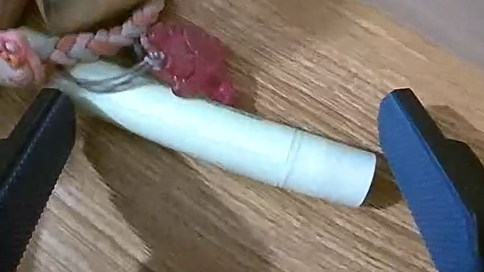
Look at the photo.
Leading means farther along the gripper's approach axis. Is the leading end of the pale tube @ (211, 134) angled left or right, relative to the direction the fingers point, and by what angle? 75 degrees left
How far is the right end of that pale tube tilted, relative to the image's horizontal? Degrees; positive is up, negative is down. -18
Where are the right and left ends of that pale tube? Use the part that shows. (372, 179) and (54, 76)
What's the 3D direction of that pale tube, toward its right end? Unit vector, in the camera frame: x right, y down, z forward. x=0.95, y=0.30, z=-0.07
